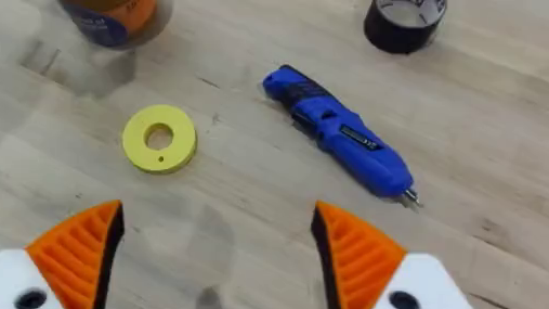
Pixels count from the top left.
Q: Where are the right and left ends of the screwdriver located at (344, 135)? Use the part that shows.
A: (420, 206) and (273, 69)
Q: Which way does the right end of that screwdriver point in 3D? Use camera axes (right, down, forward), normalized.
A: (0.66, 0.69, -0.29)
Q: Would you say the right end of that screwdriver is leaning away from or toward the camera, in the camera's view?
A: toward the camera
